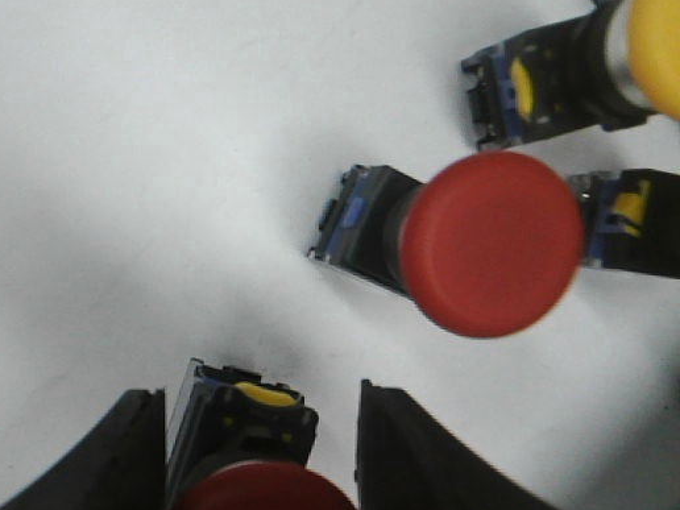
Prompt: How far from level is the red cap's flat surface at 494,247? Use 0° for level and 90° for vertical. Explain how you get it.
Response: Normal (right, down, forward): x=0.27, y=0.09, z=-0.96
Up: x=0.29, y=0.07, z=-0.95
Result: 2°.

